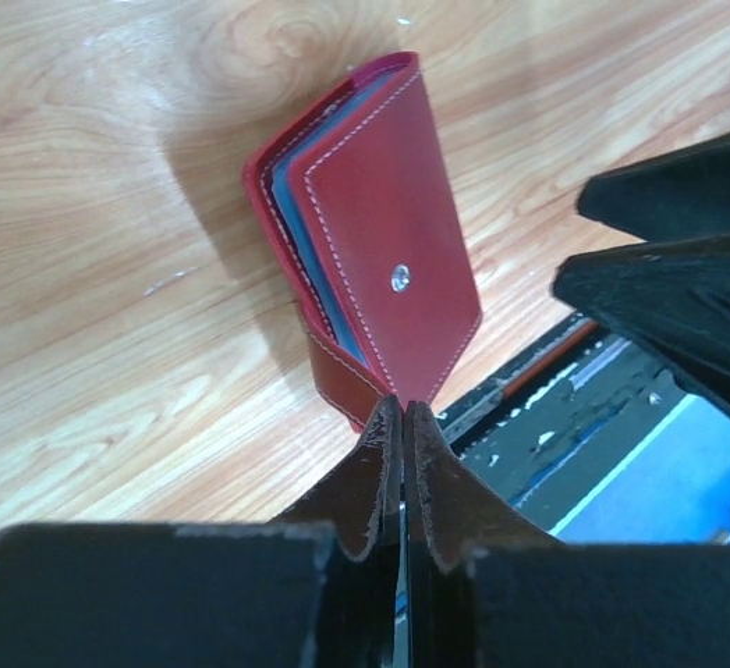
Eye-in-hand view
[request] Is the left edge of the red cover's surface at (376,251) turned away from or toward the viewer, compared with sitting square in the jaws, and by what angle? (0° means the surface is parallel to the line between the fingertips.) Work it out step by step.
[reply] Normal (right, down, forward): x=0.74, y=0.20, z=-0.64
Line between the fingertips: x=1.00, y=0.01, z=-0.06
Result: 52 degrees toward
